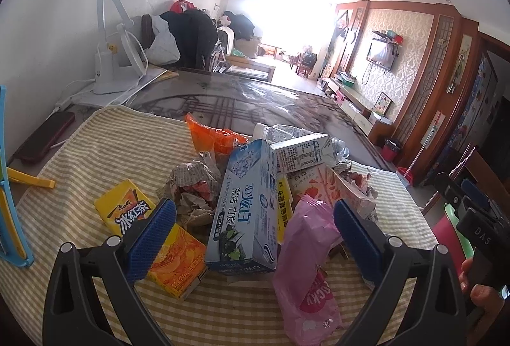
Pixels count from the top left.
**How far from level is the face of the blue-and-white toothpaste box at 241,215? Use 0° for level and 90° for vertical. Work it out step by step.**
Normal (right, down, forward): [-0.42, -0.71, -0.56]
Up: [0.23, -0.71, -0.66]
Result: 39 degrees.

